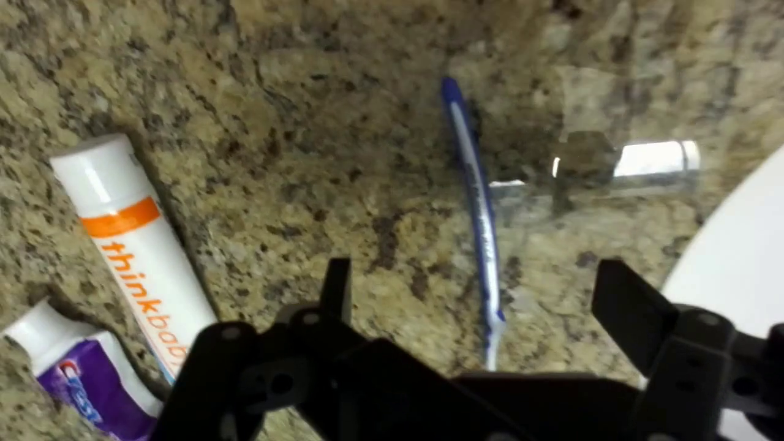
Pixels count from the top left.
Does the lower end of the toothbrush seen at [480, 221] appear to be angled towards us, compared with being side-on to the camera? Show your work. Ends: lower [505, 369]; upper [455, 75]
Axis, upper to lower (right, down, forward): (0.22, 0.92, 0.32)
Result: no
